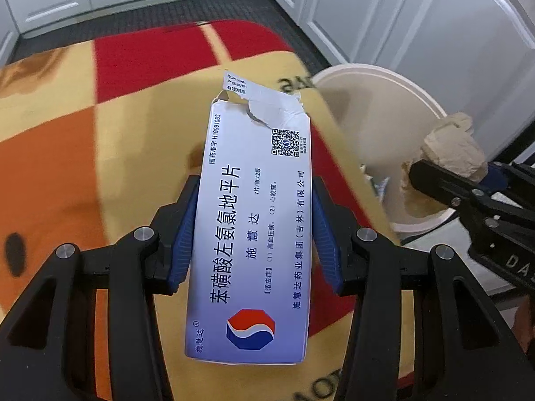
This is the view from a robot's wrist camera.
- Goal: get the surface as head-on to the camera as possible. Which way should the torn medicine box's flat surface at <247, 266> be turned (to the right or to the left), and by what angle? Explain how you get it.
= Normal (right, down, forward): [0.21, -0.24, -0.95]
Result: turn it left by 8 deg
